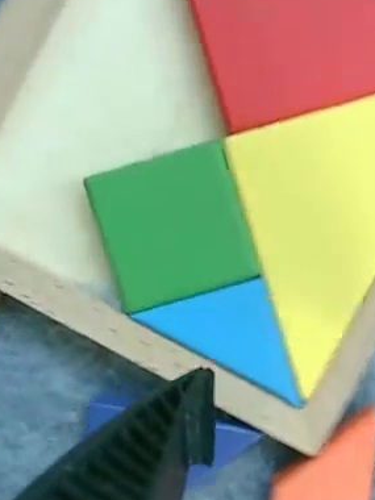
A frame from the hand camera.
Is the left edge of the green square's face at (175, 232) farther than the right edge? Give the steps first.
Normal (right, down, forward): x=-0.12, y=-0.02, z=-0.99
Result: yes
